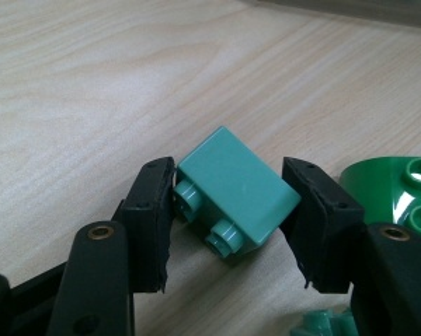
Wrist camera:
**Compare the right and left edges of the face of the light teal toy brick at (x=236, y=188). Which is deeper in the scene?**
the right edge

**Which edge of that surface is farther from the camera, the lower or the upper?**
the upper edge

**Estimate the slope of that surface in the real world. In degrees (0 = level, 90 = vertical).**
5°

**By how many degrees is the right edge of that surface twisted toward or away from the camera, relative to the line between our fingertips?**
4° away from the camera

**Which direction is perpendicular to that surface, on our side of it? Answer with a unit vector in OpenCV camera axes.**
(0.10, -0.39, -0.91)

